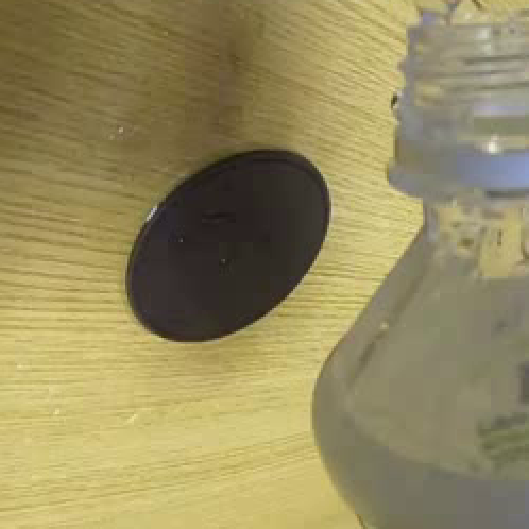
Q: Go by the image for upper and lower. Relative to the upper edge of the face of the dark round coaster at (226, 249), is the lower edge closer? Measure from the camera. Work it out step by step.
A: Normal (right, down, forward): [0.53, 0.63, -0.57]
Result: No
